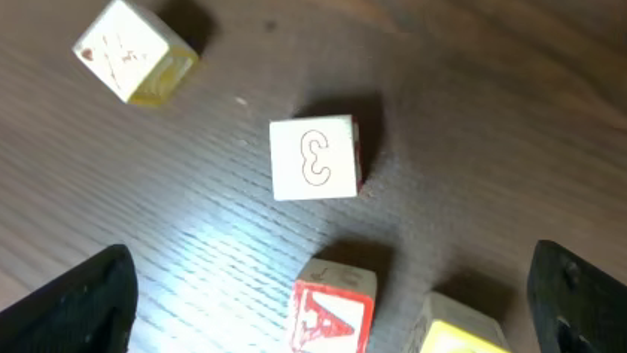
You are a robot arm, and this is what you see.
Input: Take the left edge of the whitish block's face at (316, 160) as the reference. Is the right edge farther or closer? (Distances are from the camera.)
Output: Closer
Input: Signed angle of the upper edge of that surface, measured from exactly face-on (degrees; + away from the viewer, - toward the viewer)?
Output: -4
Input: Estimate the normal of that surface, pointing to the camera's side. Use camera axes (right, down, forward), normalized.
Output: (-0.16, 0.09, -0.98)
